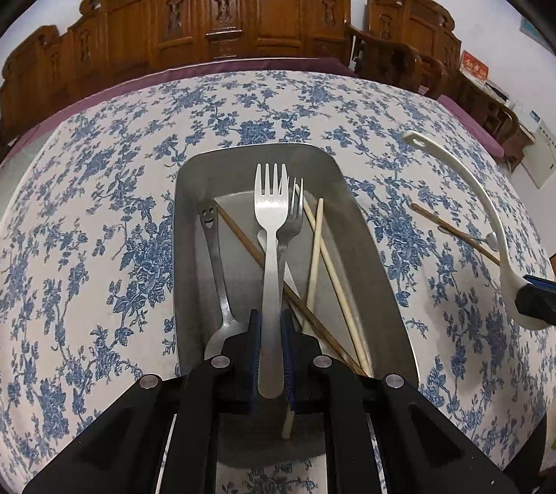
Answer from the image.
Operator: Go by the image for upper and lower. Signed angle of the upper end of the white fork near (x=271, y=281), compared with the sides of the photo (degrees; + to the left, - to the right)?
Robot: 0
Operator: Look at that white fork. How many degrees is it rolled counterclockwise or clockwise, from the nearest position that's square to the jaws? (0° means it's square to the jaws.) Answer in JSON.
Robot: {"direction": "none", "degrees": 0}
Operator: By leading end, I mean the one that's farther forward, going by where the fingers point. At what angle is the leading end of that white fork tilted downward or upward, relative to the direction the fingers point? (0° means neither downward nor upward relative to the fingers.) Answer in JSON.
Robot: {"direction": "up", "degrees": 51}
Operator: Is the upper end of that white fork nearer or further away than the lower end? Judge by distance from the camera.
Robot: further away
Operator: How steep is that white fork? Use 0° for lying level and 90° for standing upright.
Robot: 3 degrees
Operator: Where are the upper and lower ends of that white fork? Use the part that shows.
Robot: (x=271, y=163) and (x=270, y=398)
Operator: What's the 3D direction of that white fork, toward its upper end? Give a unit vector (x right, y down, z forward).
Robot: x=-0.01, y=-0.90, z=0.44
